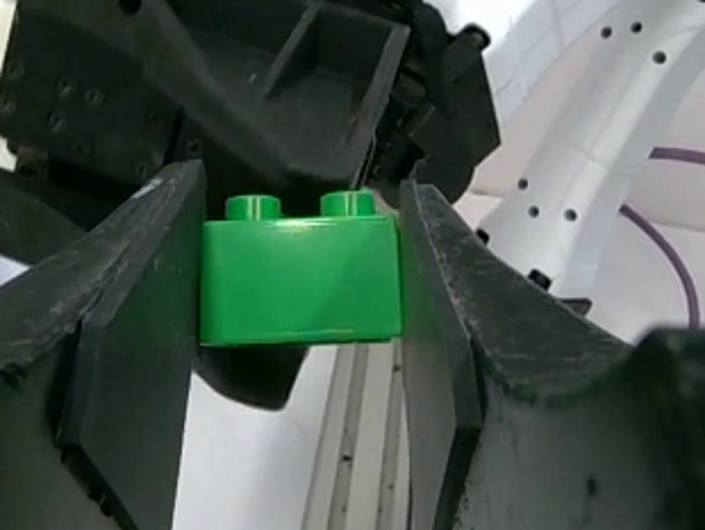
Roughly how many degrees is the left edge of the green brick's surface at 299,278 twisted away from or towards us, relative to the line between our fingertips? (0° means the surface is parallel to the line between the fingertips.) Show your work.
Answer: Normal (right, down, forward): x=0.04, y=-0.08, z=-1.00
Line between the fingertips: x=1.00, y=0.01, z=0.01
Result: Towards us by 1°
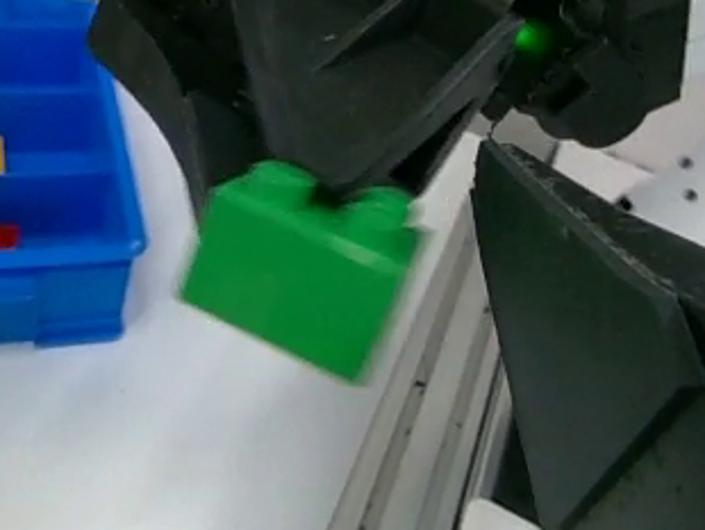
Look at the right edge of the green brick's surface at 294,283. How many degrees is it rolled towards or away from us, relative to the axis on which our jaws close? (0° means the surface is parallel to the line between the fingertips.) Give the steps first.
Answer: Normal (right, down, forward): x=-0.22, y=0.36, z=-0.91
Line between the fingertips: x=1.00, y=0.00, z=0.09
Result: Towards us by 18°
